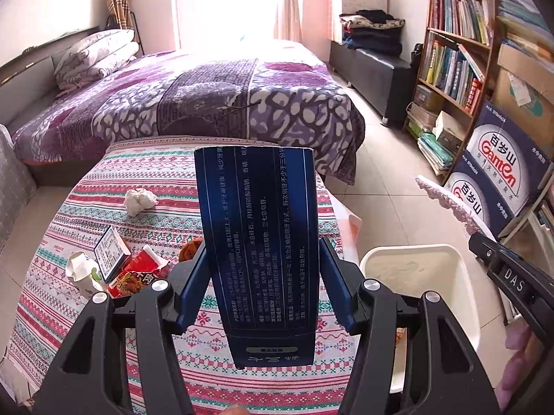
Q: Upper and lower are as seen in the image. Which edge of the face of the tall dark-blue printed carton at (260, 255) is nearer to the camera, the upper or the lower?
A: the upper edge
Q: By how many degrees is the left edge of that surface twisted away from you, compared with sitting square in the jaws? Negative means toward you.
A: 1
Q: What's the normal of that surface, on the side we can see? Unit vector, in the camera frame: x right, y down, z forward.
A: x=0.04, y=0.17, z=-0.98
